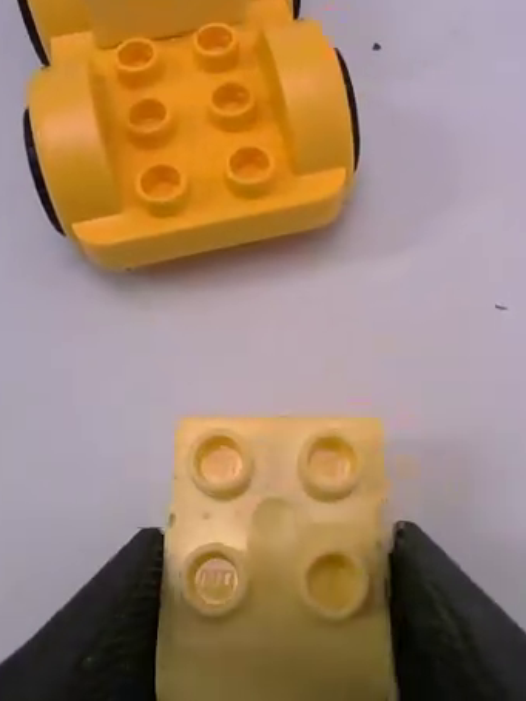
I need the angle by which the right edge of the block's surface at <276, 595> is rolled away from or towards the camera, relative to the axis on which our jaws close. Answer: 0°.
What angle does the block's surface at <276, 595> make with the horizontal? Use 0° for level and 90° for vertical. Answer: 5°.
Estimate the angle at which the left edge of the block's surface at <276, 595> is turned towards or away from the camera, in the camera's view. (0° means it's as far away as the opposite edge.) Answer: 0°.
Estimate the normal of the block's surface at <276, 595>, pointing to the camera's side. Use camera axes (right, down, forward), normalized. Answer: [-0.03, -0.30, -0.95]
